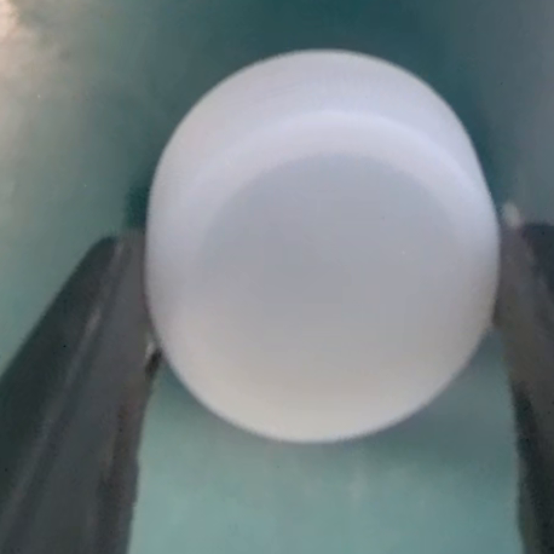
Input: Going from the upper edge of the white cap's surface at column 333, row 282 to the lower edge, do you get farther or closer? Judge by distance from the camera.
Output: farther
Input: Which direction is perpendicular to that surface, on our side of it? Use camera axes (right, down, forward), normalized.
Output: [0.02, 0.55, -0.83]
